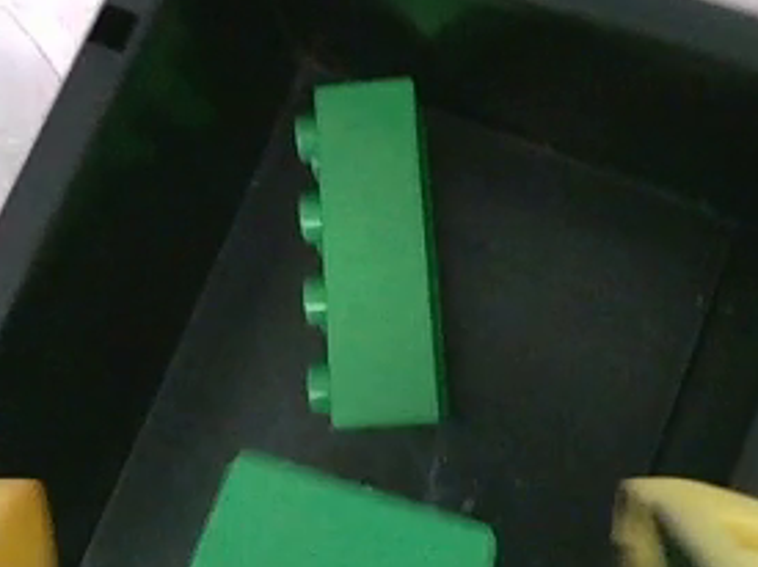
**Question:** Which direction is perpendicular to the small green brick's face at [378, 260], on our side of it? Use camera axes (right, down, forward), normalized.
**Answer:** x=-0.10, y=-0.10, z=-0.99

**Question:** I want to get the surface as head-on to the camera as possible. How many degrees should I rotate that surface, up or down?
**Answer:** Turn it 7 degrees down

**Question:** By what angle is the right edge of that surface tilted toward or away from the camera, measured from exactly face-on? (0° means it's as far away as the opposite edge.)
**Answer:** 6 degrees toward the camera

